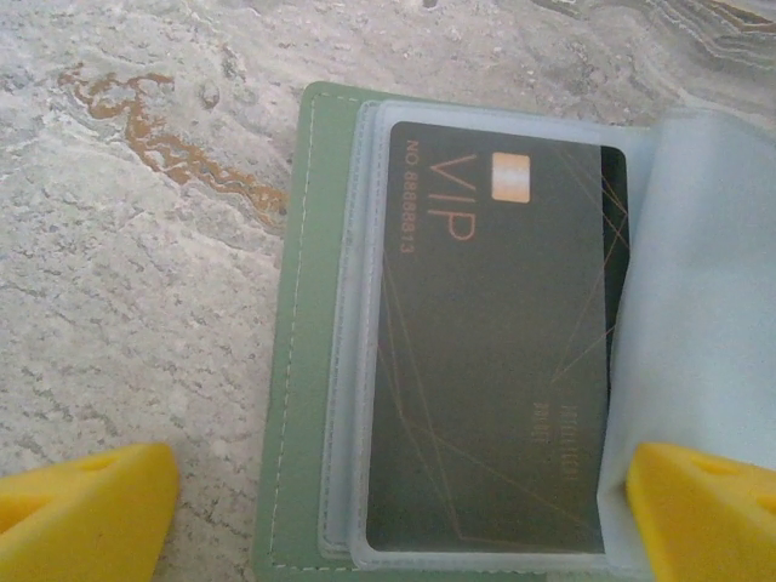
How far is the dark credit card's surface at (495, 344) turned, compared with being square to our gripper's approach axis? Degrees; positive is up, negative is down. 37
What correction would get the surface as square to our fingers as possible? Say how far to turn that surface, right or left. turn it 5° left
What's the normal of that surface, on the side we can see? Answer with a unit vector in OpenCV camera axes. x=0.05, y=-0.20, z=-0.98
